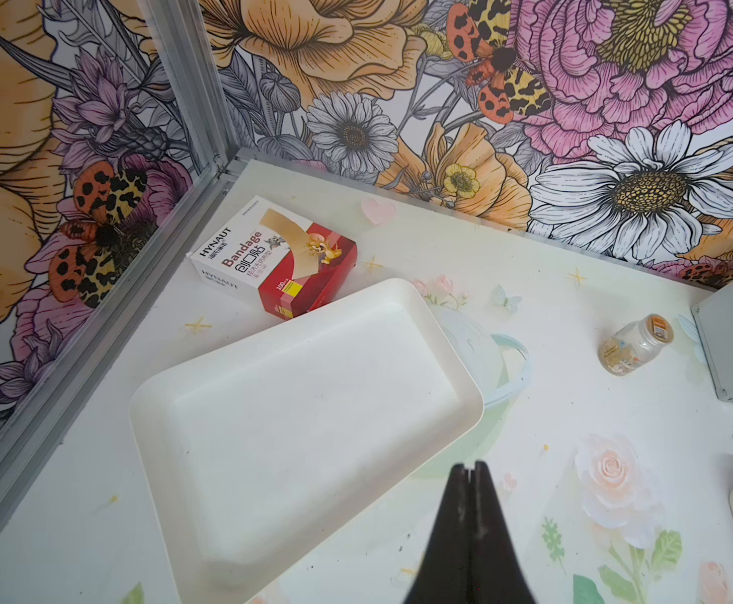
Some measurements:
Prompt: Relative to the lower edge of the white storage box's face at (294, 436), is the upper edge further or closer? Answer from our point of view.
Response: further

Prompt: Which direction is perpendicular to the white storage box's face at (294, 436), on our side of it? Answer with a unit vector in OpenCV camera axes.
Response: x=0.04, y=-0.52, z=-0.85

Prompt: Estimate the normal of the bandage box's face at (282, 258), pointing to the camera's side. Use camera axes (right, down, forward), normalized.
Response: x=0.02, y=-0.51, z=-0.86

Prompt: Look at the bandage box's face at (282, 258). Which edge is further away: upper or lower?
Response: upper

